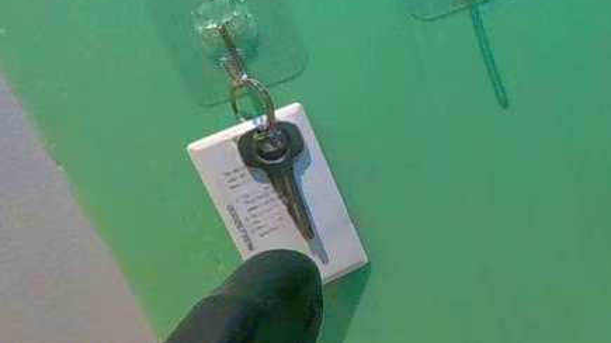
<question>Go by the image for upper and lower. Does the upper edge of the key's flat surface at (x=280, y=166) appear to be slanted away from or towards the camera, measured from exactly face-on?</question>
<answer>Towards the camera.</answer>
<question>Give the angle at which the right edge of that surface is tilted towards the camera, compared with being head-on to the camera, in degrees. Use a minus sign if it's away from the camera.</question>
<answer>-3</answer>
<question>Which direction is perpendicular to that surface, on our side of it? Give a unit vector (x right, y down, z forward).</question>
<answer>[0.10, 0.19, -0.98]</answer>
